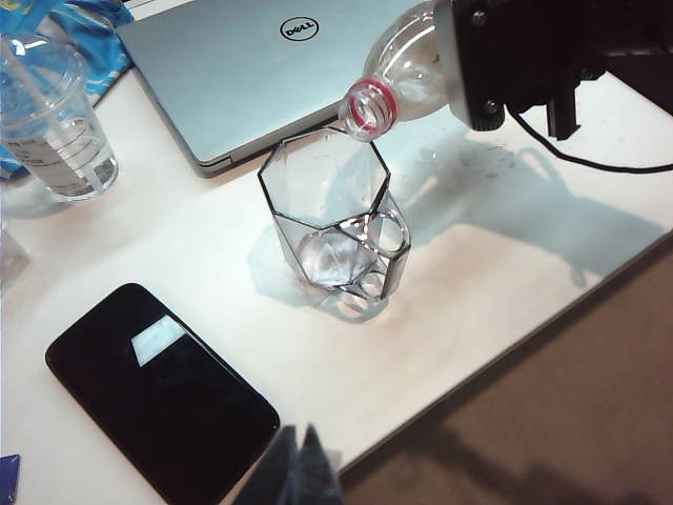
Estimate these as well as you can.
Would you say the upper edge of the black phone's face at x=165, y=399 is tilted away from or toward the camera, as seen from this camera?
away
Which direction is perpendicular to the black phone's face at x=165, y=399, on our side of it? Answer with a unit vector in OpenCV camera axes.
[-0.03, -0.50, -0.87]
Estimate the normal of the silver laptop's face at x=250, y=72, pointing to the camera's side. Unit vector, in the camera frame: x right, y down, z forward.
[-0.03, -0.51, -0.86]
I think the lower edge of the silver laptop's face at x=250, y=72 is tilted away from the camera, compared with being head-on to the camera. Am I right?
no
